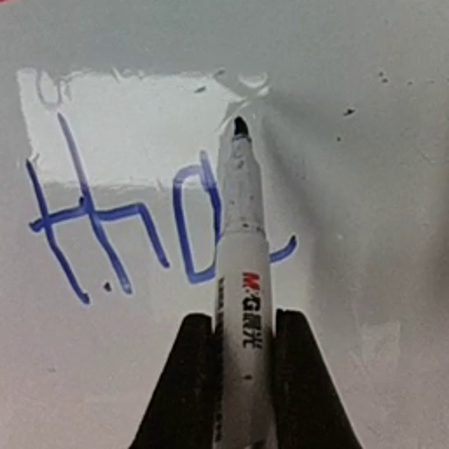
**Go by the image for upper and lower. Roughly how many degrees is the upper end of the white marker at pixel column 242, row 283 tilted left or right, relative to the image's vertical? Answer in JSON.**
{"direction": "left", "degrees": 1}

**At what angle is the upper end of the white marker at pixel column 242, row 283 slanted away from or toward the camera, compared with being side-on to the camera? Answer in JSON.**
{"direction": "away", "degrees": 50}

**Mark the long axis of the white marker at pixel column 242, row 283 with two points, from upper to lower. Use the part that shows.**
column 239, row 117 and column 246, row 448

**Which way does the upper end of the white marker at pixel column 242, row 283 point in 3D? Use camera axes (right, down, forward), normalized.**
(0.01, -0.63, 0.78)

